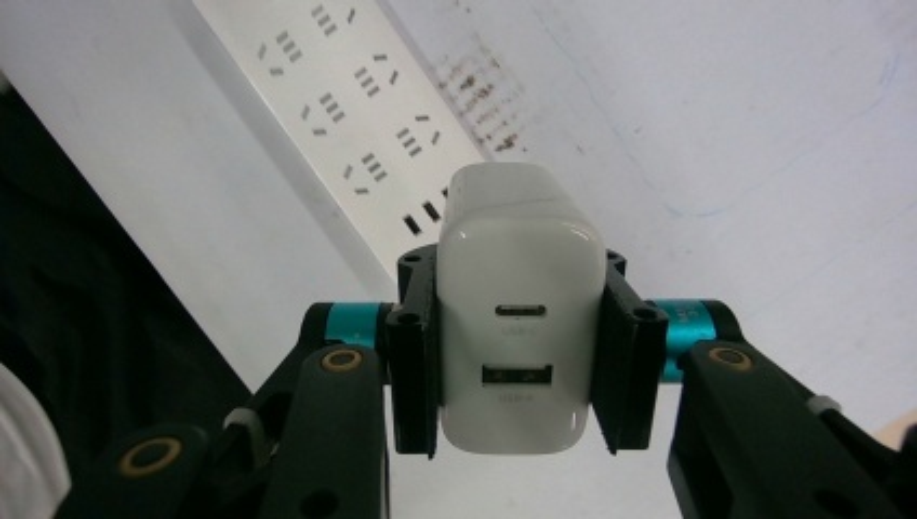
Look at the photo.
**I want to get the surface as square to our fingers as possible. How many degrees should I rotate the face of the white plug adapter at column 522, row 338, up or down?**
0°

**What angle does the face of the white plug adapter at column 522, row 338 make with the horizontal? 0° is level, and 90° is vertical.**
12°

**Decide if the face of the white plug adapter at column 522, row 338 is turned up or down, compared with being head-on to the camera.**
down

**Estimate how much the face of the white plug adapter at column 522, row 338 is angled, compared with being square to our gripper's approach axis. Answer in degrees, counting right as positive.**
-1

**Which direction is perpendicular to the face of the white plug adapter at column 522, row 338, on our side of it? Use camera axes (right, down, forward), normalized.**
(0.00, 0.31, -0.95)

